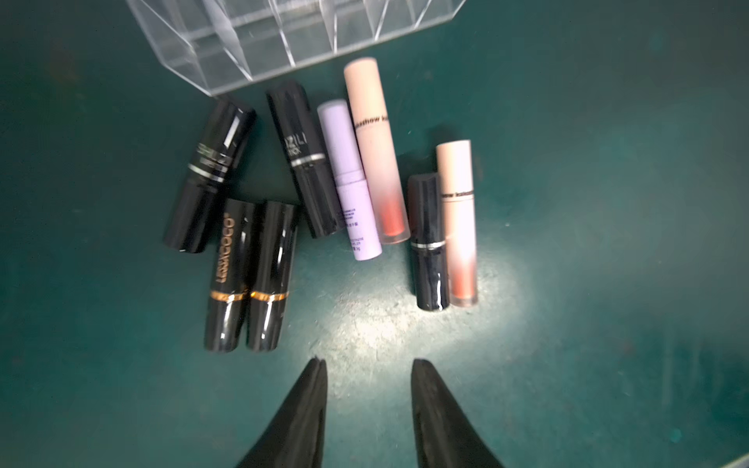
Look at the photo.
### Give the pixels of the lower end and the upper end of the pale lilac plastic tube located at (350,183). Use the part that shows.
(368,259) and (331,100)

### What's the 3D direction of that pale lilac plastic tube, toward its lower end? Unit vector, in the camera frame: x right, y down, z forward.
[0.23, 0.96, 0.14]

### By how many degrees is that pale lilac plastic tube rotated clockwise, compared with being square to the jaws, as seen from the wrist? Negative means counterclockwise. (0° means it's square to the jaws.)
-14

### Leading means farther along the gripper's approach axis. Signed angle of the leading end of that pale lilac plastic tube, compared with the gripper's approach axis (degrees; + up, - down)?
69

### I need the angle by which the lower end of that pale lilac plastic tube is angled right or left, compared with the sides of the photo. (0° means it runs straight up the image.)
13° right

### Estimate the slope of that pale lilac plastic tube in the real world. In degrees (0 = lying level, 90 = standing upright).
4°

